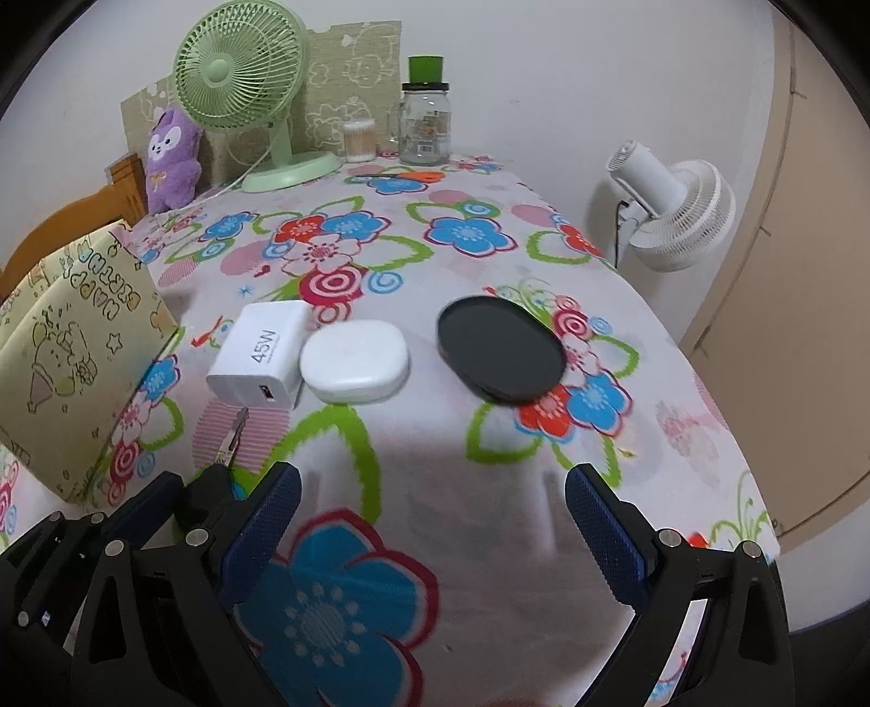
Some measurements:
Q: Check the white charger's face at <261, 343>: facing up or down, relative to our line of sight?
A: up
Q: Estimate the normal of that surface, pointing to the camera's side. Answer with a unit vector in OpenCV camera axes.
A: x=0.01, y=-0.70, z=-0.72
